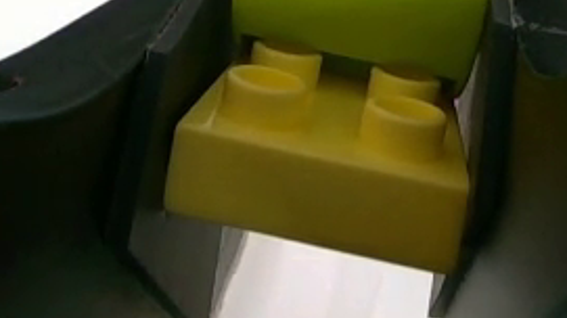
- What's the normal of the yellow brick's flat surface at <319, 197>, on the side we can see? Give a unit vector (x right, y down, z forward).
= [-0.19, 0.40, -0.90]
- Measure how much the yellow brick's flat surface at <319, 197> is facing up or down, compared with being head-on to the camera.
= down by 26°
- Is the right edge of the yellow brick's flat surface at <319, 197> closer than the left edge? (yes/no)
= yes
